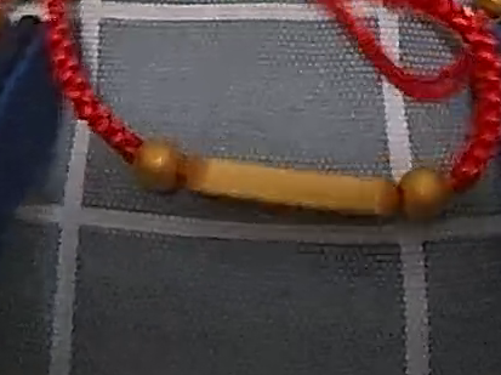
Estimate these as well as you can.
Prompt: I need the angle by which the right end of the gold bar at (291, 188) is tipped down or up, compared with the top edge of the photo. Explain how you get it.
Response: Ends: right (401, 199); left (182, 171)
Result: 7° down.

